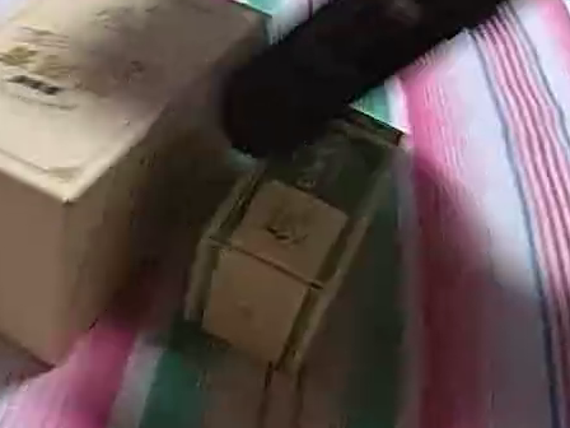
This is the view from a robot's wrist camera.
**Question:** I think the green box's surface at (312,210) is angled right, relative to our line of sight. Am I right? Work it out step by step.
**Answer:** Normal (right, down, forward): x=0.24, y=-0.70, z=-0.68
Result: yep

